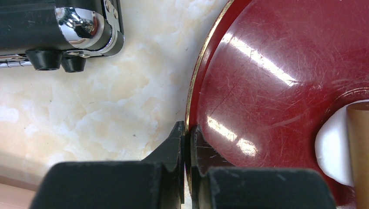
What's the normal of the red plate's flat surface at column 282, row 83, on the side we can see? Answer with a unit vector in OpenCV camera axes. (0.01, 0.14, -0.99)
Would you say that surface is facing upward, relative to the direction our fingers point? yes
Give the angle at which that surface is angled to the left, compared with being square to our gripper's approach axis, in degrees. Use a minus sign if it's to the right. -2
